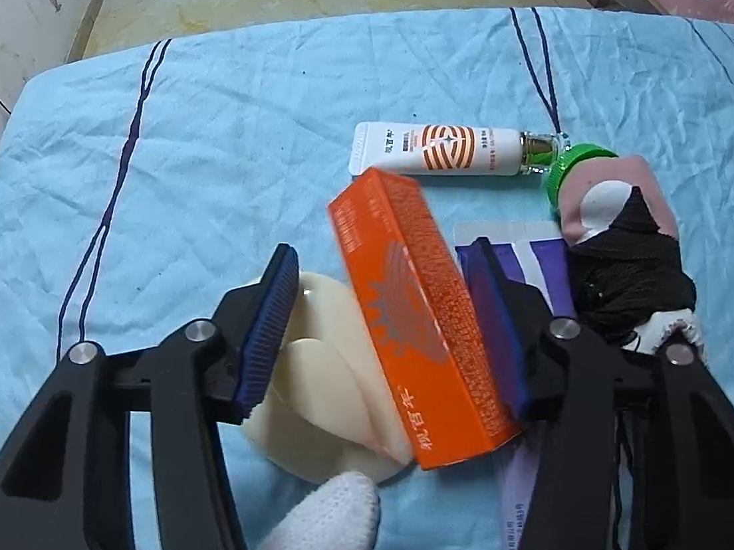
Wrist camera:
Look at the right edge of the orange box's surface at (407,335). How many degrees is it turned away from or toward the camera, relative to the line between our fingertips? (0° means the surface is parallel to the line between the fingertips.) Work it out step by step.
Normal (right, down, forward): (-0.65, -0.09, -0.75)
Line between the fingertips: (1.00, 0.01, -0.02)
Result: Toward by 40 degrees.
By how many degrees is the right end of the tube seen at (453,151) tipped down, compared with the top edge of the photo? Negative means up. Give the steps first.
Ends: right (558,155); left (349,147)
Result: 2
